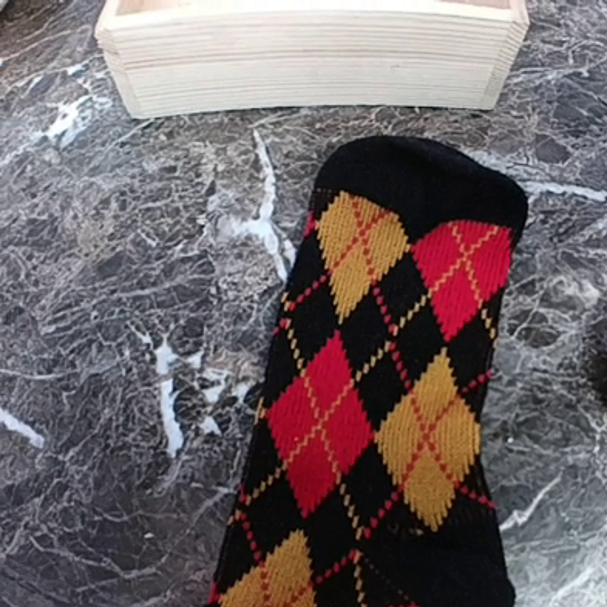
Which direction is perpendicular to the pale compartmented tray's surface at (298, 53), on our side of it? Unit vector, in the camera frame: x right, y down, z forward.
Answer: (0.01, 0.93, -0.36)
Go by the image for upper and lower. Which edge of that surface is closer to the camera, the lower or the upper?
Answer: Upper
